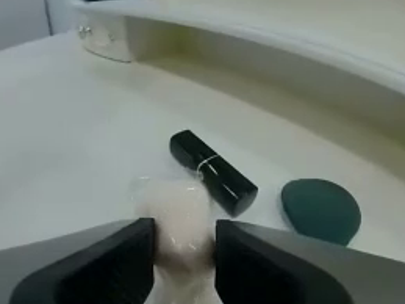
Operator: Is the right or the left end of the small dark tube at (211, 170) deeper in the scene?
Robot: the left end
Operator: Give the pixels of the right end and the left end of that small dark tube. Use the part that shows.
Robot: (249, 205) and (174, 135)
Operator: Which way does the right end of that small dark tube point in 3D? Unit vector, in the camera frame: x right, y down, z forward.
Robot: (0.63, 0.57, -0.53)
